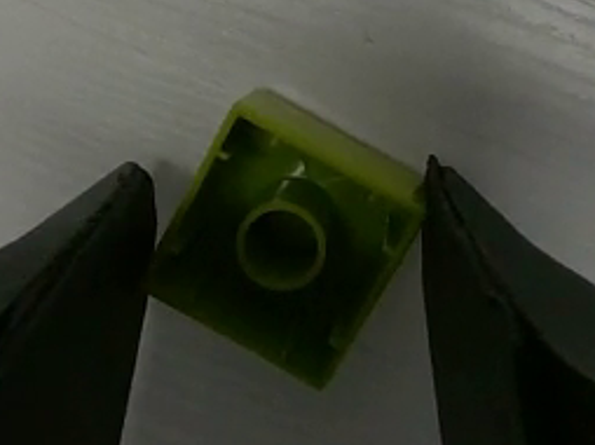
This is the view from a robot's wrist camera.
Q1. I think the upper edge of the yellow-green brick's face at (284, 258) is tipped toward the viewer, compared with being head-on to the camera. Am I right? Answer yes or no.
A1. Yes

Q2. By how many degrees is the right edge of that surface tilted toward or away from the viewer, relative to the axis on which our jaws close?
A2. 5° toward the viewer

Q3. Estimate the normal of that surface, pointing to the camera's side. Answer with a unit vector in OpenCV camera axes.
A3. (-0.13, 0.26, -0.96)

